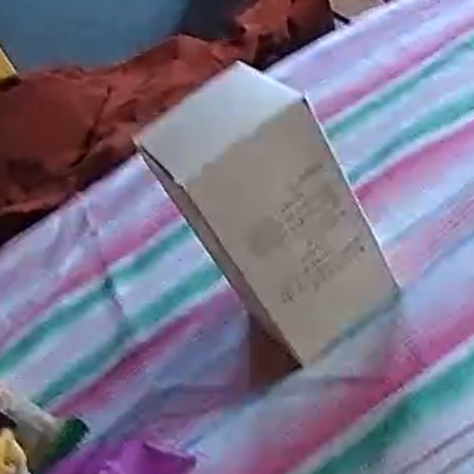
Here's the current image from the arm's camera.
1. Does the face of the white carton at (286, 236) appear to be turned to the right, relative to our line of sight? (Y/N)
Y
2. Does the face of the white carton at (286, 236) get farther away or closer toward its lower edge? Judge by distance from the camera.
farther away
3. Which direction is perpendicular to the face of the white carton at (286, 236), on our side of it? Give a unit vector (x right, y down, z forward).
[0.43, 0.38, -0.82]
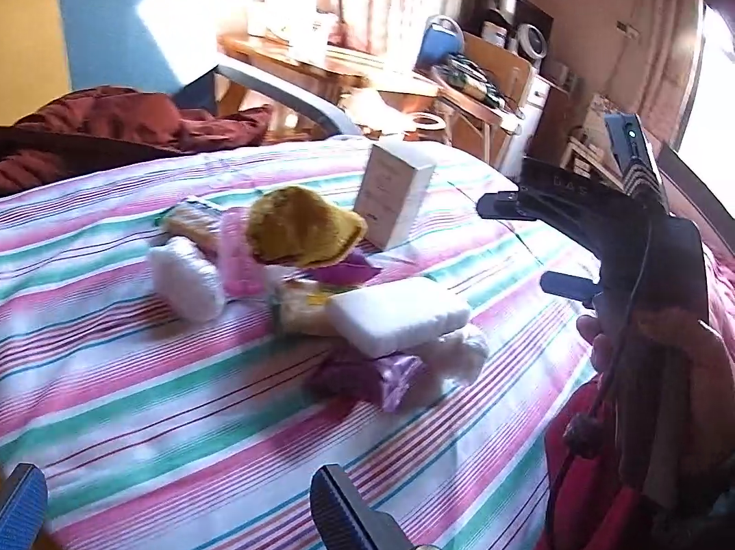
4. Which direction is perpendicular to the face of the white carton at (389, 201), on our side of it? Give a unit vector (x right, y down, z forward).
[-0.55, 0.32, -0.77]
